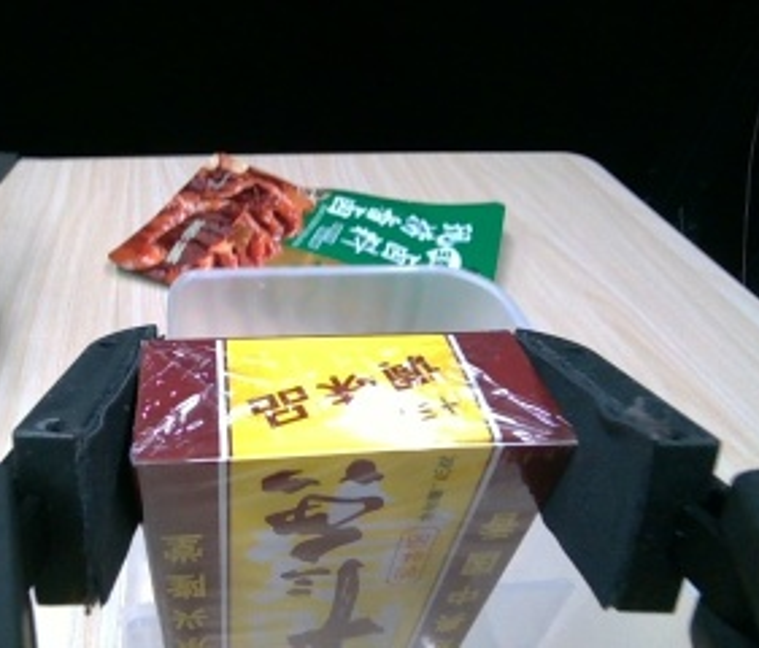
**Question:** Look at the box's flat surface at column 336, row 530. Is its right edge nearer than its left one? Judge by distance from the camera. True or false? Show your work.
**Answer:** Normal (right, down, forward): (0.24, 0.60, -0.77)
Result: False.

